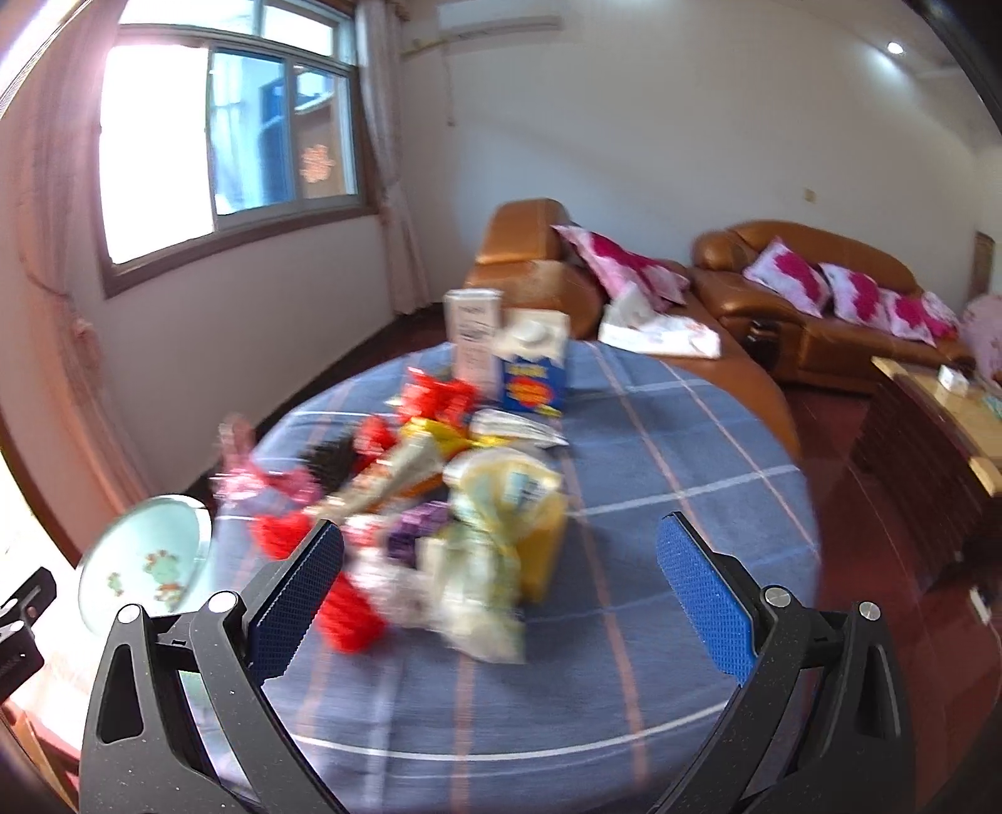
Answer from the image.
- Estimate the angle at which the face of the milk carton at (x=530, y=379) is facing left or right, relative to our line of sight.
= Left by 16 degrees
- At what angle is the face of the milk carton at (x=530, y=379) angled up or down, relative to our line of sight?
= Down by 25 degrees
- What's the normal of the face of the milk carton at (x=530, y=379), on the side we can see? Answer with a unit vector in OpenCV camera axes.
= (-0.32, 0.46, -0.83)
